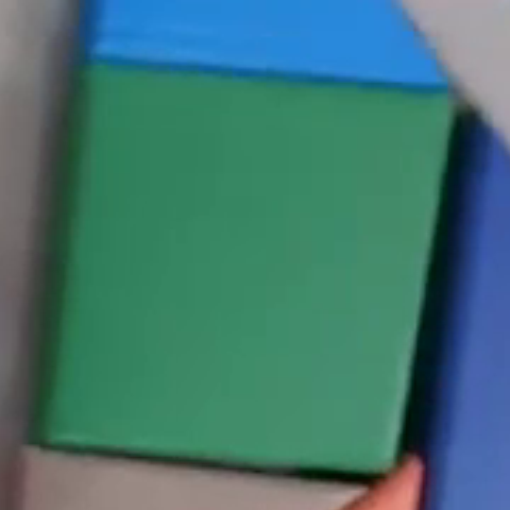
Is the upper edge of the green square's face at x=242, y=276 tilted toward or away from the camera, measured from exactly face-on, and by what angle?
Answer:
6 deg away from the camera
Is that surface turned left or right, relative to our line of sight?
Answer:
right
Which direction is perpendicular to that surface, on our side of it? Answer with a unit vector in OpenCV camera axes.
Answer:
x=0.28, y=-0.11, z=-0.95
